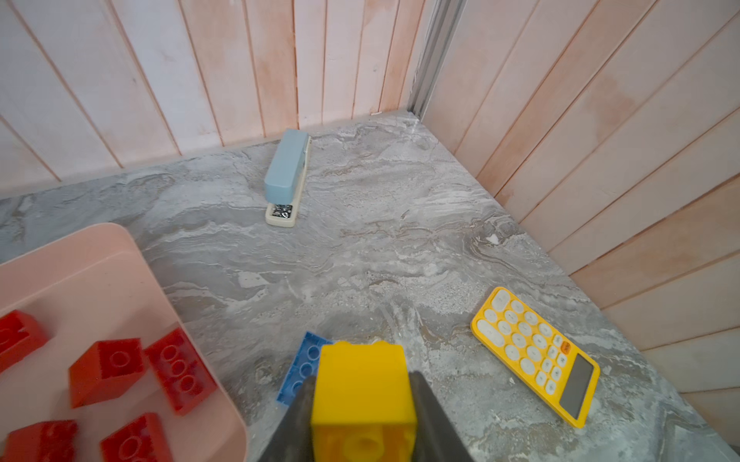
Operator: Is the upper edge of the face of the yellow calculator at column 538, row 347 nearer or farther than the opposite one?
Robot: Farther
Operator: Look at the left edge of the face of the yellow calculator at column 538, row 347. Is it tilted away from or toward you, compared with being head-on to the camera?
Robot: Toward me
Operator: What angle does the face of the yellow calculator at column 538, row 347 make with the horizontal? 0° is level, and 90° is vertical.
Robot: 3°
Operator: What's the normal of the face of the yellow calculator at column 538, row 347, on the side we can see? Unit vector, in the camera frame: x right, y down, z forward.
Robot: [0.16, -0.60, -0.79]
